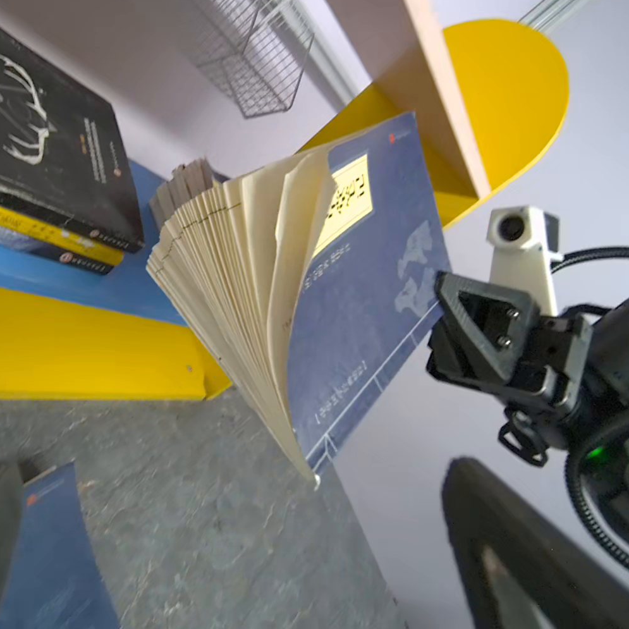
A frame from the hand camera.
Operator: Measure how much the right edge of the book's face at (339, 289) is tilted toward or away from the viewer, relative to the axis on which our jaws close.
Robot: away by 40°
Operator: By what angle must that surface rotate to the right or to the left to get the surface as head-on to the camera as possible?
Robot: turn it left by 56°
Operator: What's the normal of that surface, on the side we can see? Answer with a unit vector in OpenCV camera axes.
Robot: x=0.79, y=0.01, z=-0.61
